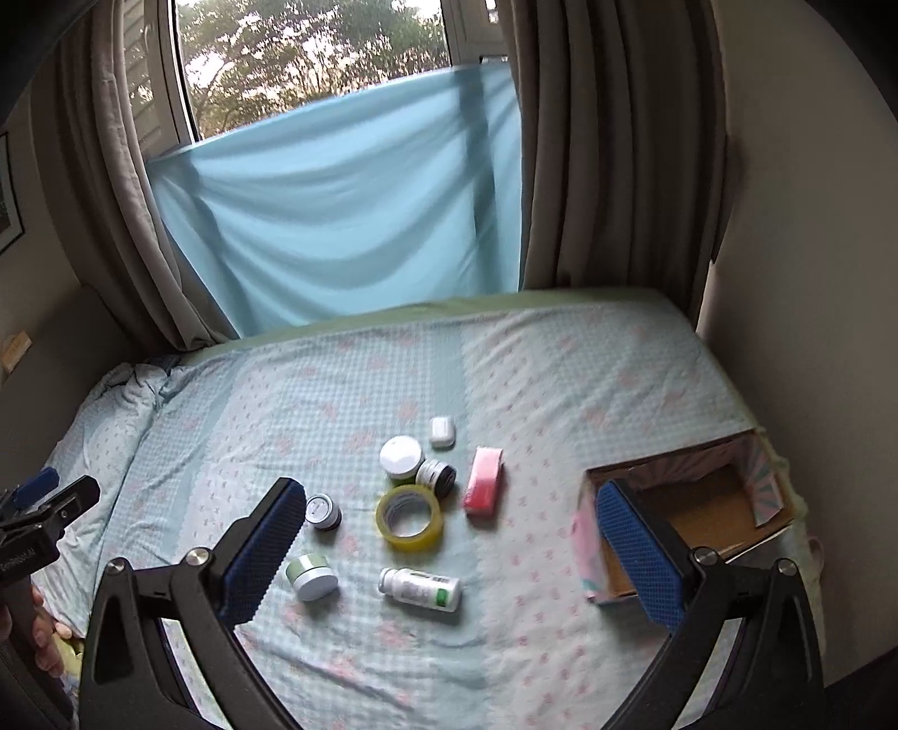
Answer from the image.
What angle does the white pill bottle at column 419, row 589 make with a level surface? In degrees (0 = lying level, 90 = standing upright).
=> 3 degrees.
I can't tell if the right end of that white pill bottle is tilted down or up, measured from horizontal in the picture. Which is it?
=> Down.
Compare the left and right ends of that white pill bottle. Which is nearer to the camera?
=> Right.
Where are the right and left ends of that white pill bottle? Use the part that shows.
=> column 459, row 599 and column 379, row 577
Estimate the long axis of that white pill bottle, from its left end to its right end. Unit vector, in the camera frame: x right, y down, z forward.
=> (0.95, 0.05, -0.32)
